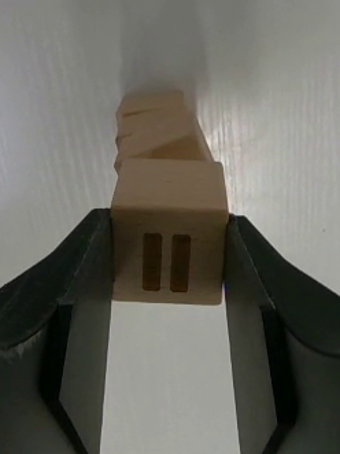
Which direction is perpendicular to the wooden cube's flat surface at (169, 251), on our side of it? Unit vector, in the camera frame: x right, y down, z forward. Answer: x=-0.04, y=0.50, z=-0.86
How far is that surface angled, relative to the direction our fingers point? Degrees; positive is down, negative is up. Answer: -27
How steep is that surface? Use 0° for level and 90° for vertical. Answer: 3°
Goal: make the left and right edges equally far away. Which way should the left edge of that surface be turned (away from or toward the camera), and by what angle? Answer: turn it toward the camera by 3°
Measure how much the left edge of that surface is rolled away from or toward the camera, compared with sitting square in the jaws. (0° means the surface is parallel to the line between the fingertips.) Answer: away from the camera by 2°
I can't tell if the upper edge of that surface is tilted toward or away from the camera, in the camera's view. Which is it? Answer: toward the camera
